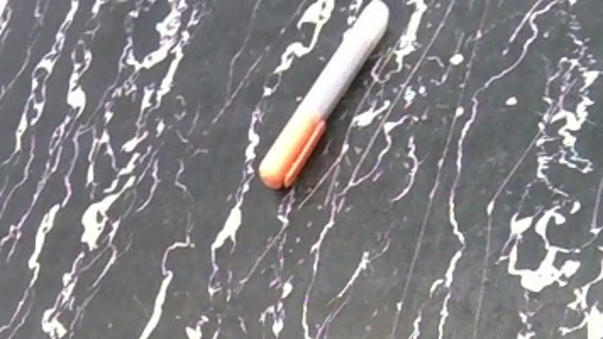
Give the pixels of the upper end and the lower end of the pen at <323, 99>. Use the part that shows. <384, 3> and <268, 187>
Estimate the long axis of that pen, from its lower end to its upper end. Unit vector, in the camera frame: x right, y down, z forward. x=0.52, y=-0.79, z=0.34
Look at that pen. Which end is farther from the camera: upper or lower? Upper
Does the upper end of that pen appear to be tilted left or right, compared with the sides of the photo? Right
